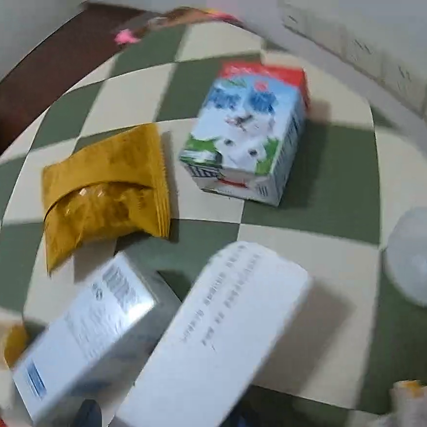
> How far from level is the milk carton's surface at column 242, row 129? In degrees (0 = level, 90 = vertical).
2°
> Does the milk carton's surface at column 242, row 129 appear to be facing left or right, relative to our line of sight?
left
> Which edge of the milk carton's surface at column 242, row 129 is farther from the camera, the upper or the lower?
upper
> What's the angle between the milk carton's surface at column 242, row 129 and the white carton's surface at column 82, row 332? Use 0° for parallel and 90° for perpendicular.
2°
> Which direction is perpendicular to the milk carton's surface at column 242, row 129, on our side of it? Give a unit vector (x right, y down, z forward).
[-0.25, -0.43, -0.87]
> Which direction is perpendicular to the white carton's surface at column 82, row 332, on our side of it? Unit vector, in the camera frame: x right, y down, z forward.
[-0.28, -0.42, -0.86]
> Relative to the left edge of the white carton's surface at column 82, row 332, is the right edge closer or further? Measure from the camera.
closer
